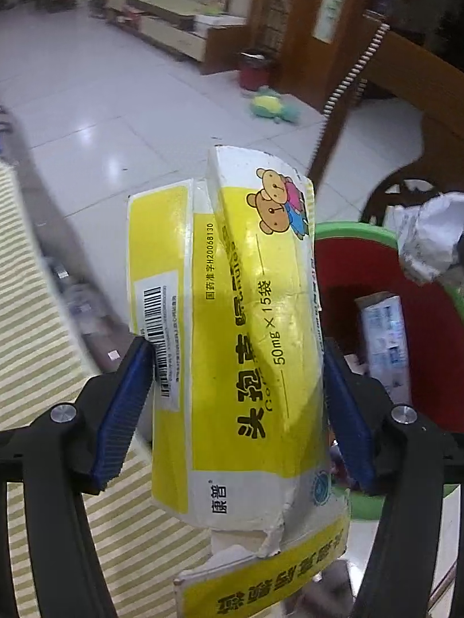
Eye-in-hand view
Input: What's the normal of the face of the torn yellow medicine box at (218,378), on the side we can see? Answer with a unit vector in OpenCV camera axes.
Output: x=-0.30, y=-0.12, z=-0.95
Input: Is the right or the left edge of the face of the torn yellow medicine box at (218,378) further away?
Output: left
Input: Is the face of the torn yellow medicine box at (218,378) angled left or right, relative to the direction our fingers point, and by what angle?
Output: 21 degrees left
